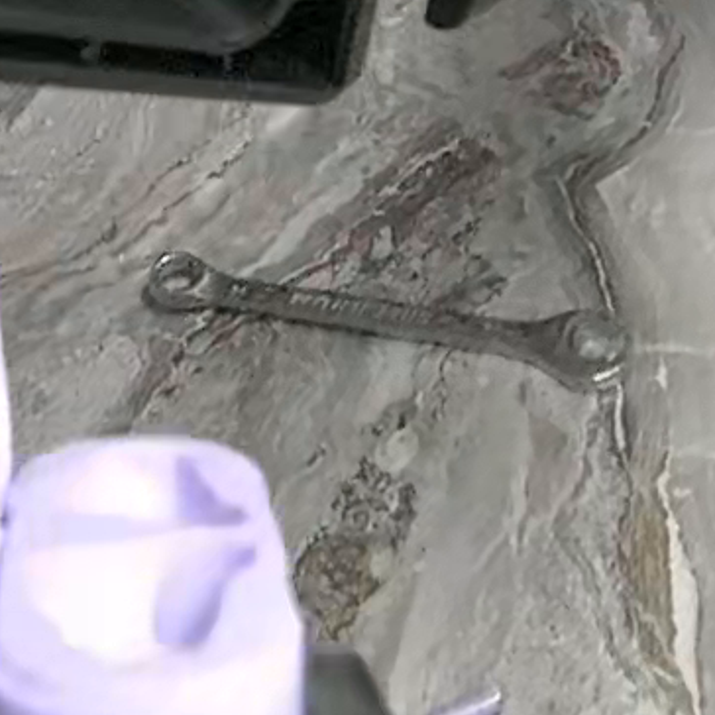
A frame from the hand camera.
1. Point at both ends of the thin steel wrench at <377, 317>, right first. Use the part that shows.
<625, 356> and <144, 280>
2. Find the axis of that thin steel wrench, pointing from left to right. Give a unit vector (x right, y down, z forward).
[0.93, 0.13, -0.34]
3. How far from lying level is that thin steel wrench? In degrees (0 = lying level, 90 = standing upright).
0°
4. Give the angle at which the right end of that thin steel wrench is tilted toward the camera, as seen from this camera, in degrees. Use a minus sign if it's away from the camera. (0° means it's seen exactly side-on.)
20
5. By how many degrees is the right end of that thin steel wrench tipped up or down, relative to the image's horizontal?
Down by 9°
